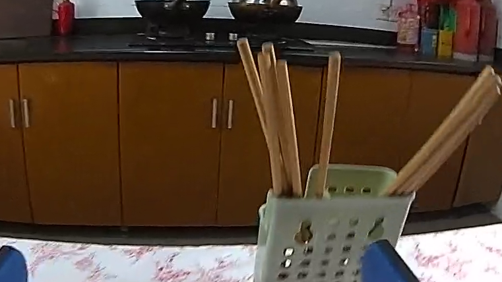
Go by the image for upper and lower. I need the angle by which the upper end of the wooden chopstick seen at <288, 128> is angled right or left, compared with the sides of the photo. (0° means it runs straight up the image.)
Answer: 7 degrees left
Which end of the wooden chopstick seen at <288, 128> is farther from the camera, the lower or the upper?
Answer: Lower
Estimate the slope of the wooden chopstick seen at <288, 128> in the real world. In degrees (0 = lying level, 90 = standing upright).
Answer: 64 degrees
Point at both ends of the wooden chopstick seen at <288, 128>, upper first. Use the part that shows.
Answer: <279, 61> and <295, 196>
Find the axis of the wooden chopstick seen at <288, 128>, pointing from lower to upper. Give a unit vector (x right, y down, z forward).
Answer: [-0.15, -0.75, -0.65]
